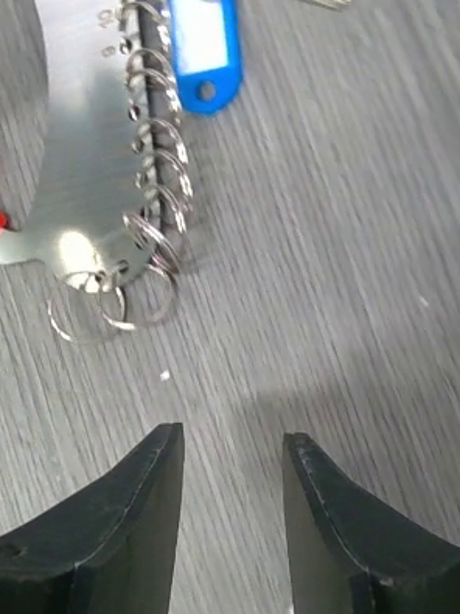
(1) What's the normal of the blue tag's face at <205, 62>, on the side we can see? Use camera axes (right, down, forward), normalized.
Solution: (-0.32, -0.04, -0.95)
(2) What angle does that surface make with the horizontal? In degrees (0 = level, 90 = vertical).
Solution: 1 degree
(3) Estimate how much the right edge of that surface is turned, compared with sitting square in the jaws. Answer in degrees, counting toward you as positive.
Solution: 18
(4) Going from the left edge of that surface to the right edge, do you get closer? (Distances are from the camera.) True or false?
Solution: true
